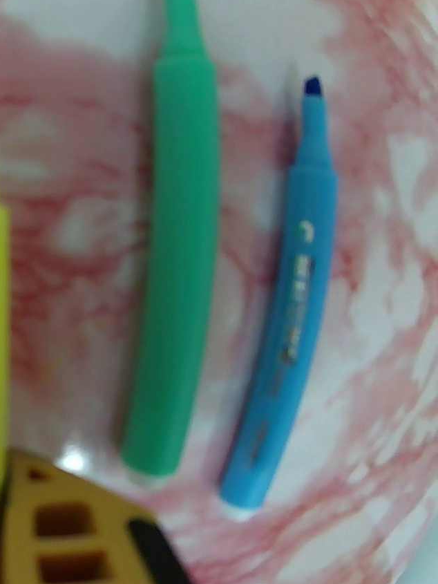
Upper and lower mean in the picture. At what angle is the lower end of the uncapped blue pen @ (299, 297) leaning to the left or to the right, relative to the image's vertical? left by 10°
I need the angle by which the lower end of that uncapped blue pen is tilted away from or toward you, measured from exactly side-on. away by 5°
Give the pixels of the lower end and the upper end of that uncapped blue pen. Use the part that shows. (233, 509) and (310, 76)
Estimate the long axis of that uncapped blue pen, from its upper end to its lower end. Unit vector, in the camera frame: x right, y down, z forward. [-0.17, 0.98, 0.09]
